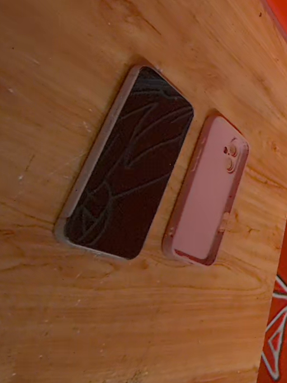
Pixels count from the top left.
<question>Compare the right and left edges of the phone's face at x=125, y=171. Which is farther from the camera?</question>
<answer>Right</answer>
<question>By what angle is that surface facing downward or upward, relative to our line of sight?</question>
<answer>6 degrees down</answer>
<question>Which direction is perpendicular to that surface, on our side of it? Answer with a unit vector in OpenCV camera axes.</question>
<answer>[0.78, 0.08, -0.62]</answer>
